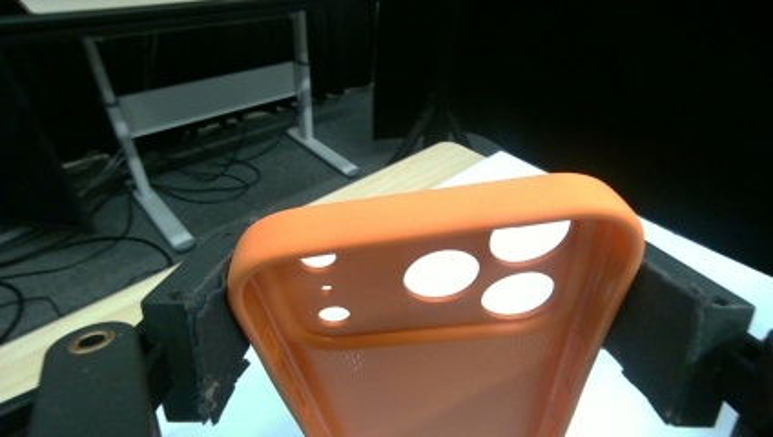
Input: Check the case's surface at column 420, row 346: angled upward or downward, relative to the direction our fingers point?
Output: Down.
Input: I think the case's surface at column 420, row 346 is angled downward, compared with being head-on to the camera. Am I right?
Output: Yes.
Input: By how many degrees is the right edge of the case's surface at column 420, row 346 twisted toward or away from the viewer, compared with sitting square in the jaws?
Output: 2° away.
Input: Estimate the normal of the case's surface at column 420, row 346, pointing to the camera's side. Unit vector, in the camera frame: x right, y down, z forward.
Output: x=0.03, y=0.51, z=-0.86
